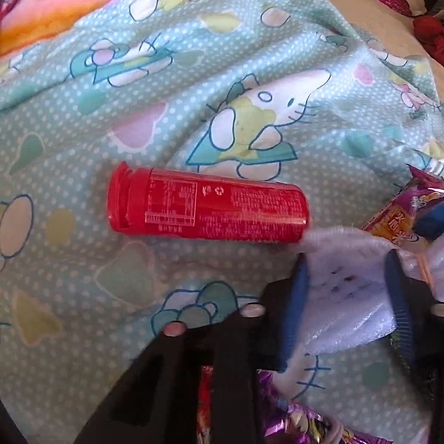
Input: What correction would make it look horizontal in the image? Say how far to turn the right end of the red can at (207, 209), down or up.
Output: Turn it 5 degrees up.
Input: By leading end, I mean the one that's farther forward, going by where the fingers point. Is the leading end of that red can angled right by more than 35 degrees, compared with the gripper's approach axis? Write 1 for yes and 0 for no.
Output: 1
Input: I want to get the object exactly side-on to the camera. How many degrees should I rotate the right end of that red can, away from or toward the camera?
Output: Turn it 6 degrees toward the camera.
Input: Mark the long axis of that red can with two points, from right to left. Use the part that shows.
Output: (310, 217) and (106, 198)
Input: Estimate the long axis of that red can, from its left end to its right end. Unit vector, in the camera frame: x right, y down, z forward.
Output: (0.99, 0.06, 0.15)
